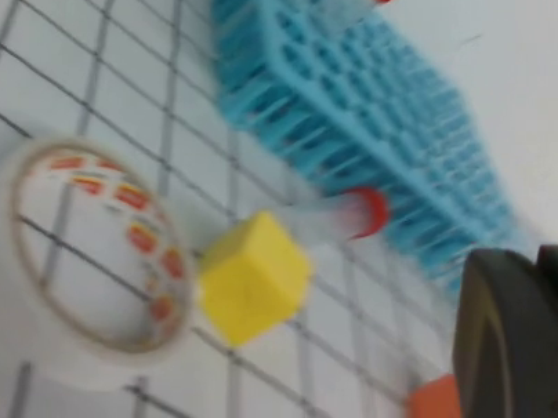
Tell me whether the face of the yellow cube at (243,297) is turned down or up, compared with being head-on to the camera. down
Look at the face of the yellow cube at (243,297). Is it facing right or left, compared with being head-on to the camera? left
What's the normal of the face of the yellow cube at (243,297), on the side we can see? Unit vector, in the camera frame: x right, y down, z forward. x=-0.22, y=0.42, z=-0.88
